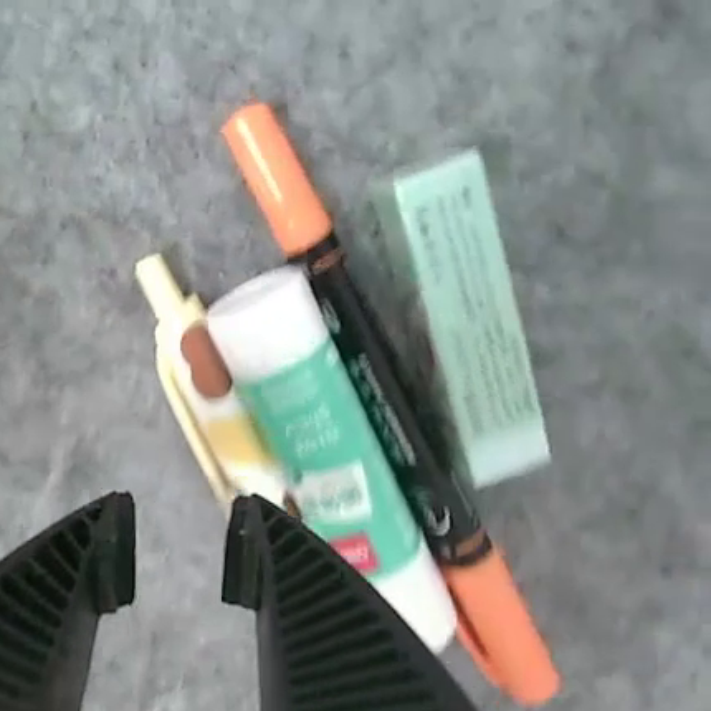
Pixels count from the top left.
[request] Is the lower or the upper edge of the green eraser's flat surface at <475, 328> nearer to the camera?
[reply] Upper.
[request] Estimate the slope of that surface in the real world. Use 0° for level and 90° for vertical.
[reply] 4°.
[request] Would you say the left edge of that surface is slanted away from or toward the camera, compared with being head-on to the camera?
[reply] Toward.
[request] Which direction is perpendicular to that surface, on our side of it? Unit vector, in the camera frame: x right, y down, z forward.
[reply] x=0.29, y=0.16, z=-0.94
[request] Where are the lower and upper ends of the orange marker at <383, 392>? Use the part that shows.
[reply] <538, 704> and <244, 107>
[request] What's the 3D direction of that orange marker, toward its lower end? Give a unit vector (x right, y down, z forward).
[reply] x=0.43, y=0.88, z=0.19
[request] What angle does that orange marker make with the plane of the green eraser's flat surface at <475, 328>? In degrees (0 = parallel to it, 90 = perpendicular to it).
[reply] 5°.
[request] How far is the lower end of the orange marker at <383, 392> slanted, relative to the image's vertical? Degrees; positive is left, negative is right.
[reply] -26
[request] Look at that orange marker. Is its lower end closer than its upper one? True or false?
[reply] False.
